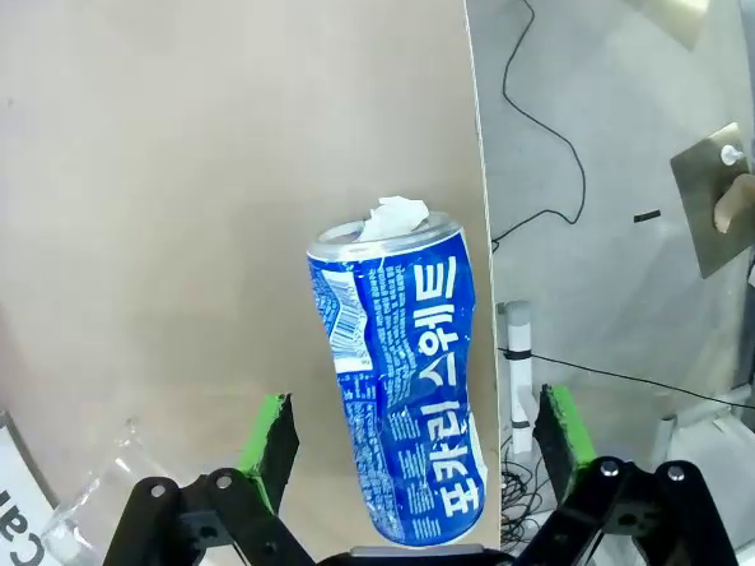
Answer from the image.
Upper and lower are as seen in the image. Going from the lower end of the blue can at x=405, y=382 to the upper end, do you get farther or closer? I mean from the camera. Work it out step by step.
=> Ends: upper x=383, y=219; lower x=428, y=545
Axis, lower to upper (right, down, forward): (-0.13, -0.94, -0.32)
Result: closer
